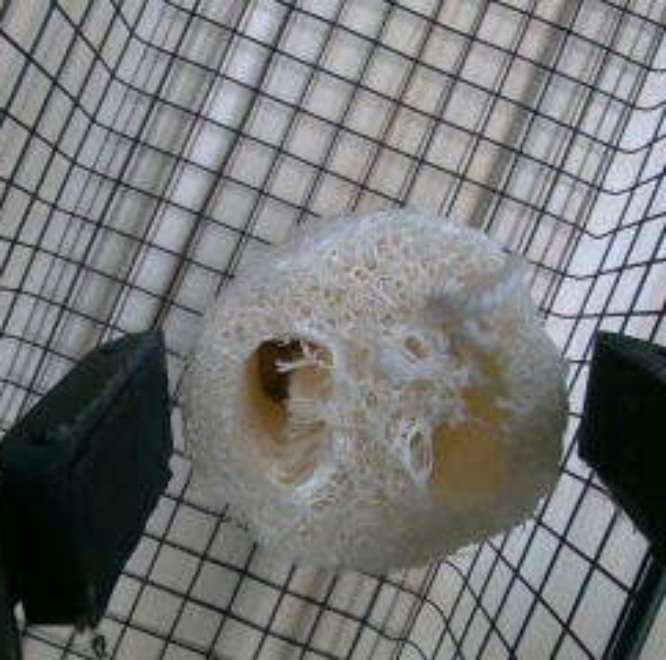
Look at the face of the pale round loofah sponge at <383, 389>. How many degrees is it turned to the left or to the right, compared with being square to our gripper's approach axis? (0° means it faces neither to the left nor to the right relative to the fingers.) Left by 5 degrees
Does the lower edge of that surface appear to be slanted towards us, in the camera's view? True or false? False
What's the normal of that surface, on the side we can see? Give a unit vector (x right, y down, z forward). (-0.08, 0.26, -0.96)
